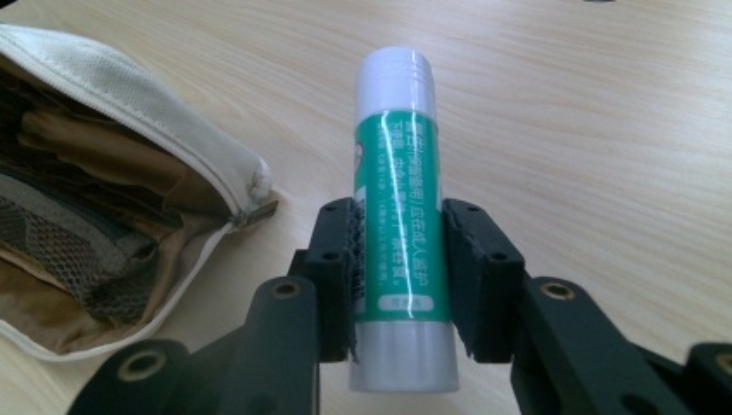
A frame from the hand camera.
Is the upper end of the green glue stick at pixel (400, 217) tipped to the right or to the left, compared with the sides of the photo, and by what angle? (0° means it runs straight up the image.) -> Left by 3°.
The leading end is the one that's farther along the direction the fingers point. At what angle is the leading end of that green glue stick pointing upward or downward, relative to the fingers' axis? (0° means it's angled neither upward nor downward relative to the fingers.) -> Up by 47°.
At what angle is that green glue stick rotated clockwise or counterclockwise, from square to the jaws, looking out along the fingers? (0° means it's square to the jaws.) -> CCW by 1°.
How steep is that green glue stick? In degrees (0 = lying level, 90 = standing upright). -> 8°.
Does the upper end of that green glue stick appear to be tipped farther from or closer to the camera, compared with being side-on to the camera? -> Farther.
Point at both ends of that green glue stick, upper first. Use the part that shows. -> (390, 47) and (409, 391)
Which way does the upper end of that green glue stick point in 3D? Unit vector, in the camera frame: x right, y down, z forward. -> [-0.01, -0.90, 0.44]
